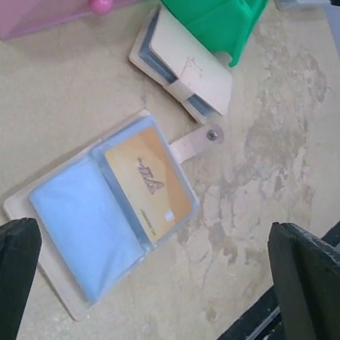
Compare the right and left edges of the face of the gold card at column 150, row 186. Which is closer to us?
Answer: the left edge
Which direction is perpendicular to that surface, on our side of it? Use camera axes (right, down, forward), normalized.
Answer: (0.61, -0.11, -0.79)
